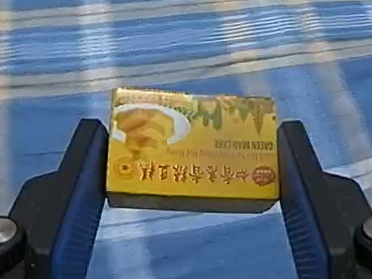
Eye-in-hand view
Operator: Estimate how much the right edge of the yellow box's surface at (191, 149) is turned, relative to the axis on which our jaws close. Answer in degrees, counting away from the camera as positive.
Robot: 6
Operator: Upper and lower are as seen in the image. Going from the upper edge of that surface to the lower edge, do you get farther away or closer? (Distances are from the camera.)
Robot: closer
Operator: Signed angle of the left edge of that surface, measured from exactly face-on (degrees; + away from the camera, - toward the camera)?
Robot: -7
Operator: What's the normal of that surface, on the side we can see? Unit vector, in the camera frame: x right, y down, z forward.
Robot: x=0.10, y=-0.31, z=-0.94
